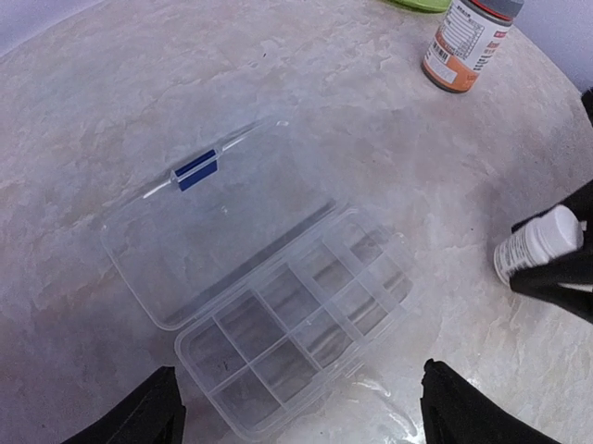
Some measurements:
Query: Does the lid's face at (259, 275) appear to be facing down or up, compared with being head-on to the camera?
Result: Up
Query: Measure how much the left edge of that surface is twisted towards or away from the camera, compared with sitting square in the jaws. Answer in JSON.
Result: {"direction": "towards", "degrees": 7}
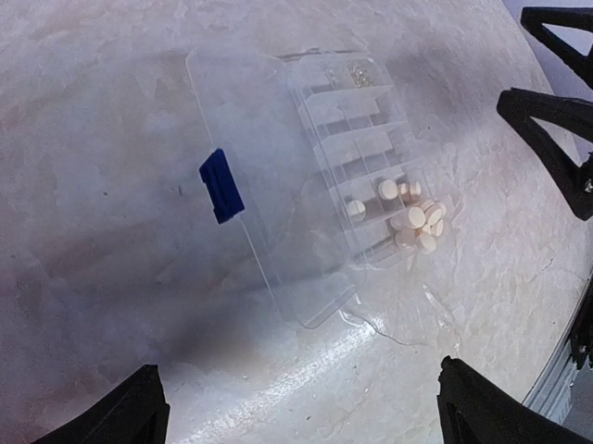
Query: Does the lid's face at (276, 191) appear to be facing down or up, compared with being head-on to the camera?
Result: Up
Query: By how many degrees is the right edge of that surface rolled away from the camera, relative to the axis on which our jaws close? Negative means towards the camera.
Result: 23
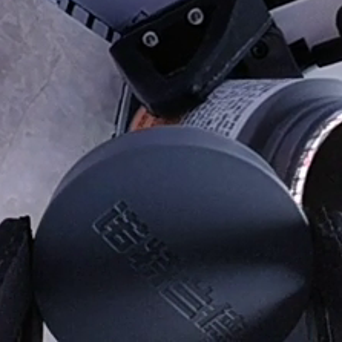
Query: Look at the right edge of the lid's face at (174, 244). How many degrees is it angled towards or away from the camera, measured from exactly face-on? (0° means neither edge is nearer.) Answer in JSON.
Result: {"direction": "away", "degrees": 1}
